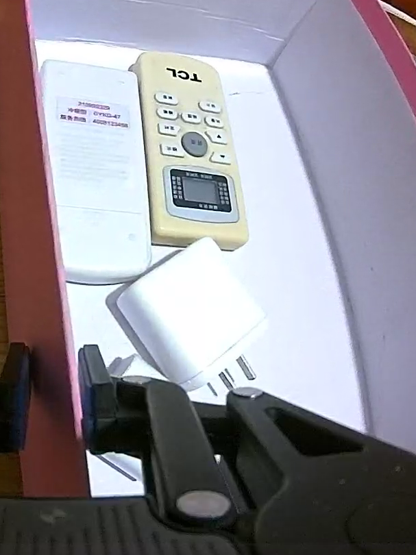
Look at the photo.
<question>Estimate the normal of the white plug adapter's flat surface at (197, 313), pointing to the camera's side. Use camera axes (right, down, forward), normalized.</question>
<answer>(0.38, -0.29, -0.88)</answer>
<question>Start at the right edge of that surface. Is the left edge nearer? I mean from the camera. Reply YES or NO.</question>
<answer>YES</answer>
